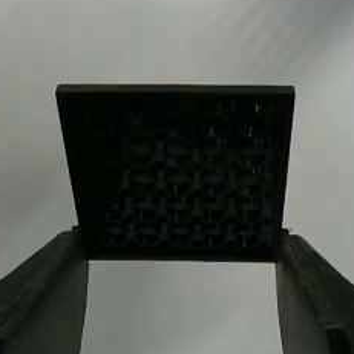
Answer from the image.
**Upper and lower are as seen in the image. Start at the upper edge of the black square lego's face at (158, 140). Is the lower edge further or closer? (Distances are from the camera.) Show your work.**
Normal (right, down, forward): x=-0.07, y=0.61, z=-0.79
Result: Further.

